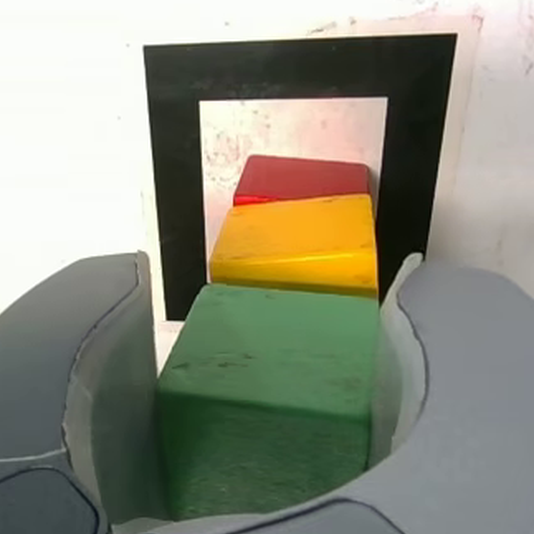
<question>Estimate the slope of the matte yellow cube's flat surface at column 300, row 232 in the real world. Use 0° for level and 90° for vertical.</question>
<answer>89°</answer>
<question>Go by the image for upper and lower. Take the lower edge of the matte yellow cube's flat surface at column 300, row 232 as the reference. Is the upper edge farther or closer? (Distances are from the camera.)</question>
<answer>farther</answer>
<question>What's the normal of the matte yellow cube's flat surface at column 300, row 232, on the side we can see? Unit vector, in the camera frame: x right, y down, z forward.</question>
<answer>[-0.08, -0.88, -0.46]</answer>
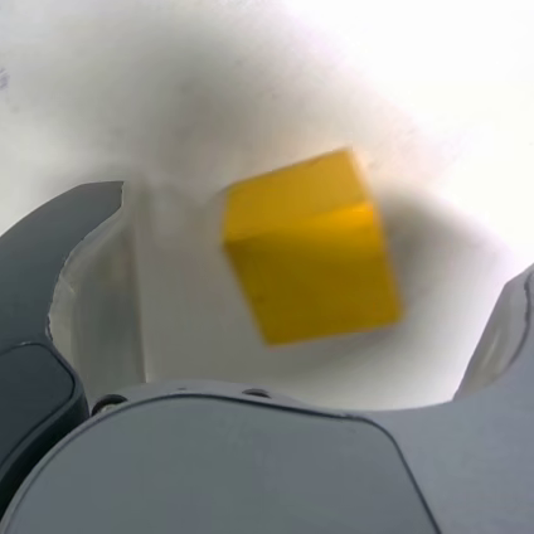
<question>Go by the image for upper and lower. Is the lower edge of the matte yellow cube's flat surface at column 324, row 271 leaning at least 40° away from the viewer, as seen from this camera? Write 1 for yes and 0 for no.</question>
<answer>0</answer>
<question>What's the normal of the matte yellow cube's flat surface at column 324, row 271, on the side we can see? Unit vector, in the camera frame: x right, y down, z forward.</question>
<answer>[-0.02, 0.52, -0.85]</answer>
